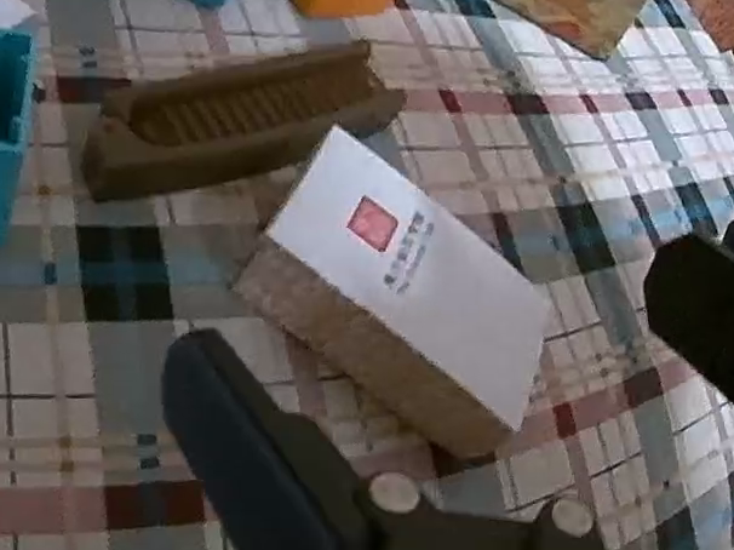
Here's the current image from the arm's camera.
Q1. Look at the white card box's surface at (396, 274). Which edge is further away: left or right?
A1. The right edge.

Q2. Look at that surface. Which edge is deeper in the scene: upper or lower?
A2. The upper edge.

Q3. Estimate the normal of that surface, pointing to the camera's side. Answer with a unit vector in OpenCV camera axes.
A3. (0.48, -0.45, -0.75)

